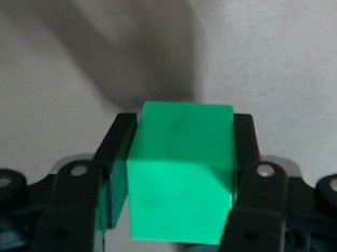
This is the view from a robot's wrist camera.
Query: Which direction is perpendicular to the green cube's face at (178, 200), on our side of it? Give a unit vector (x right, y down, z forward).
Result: (-0.13, 0.56, -0.82)
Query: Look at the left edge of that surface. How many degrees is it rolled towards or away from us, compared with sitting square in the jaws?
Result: Away by 3 degrees.
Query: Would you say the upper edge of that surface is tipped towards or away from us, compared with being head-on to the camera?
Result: Towards.
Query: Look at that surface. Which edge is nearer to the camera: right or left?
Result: Right.
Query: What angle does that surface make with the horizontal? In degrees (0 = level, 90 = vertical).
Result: 11 degrees.
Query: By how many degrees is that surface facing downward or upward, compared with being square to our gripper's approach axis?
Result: Down by 12 degrees.
